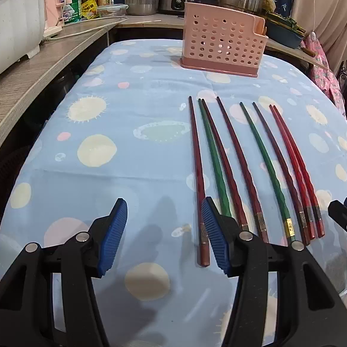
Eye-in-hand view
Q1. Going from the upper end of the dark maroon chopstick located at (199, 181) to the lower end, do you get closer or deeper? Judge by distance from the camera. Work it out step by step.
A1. Ends: lower (203, 266); upper (190, 96)
Axis, upper to lower (right, down, forward): (-0.01, 0.83, -0.55)
Result: Closer.

